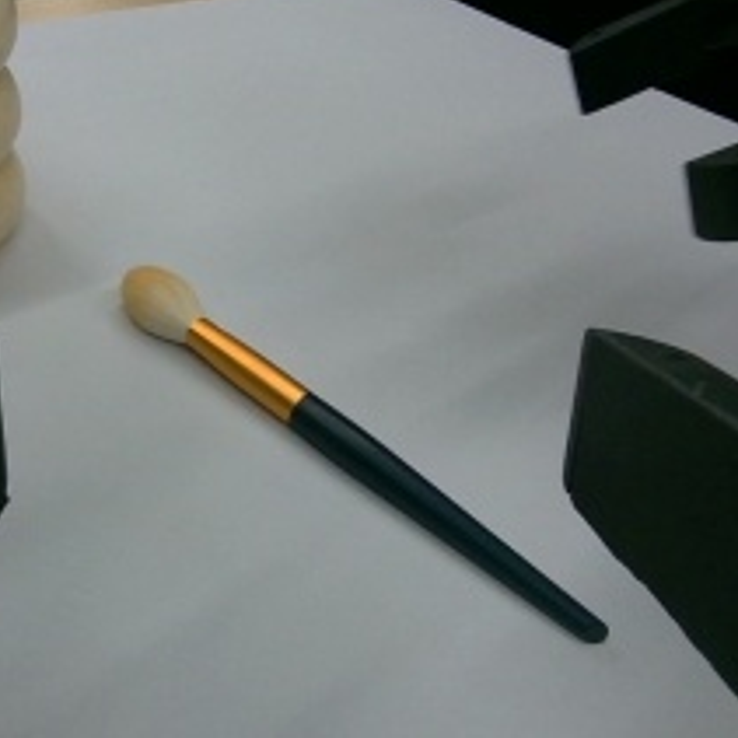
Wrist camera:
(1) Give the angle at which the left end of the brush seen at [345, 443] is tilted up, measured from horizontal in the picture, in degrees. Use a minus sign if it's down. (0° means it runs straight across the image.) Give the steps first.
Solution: Ends: left [126, 275]; right [602, 640]
Result: 37
